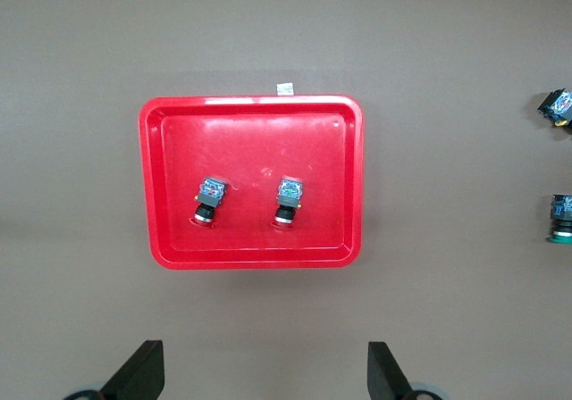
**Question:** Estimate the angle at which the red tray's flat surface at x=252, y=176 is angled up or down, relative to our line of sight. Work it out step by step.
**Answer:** Normal (right, down, forward): x=0.00, y=0.15, z=-0.99
Result: down by 5°

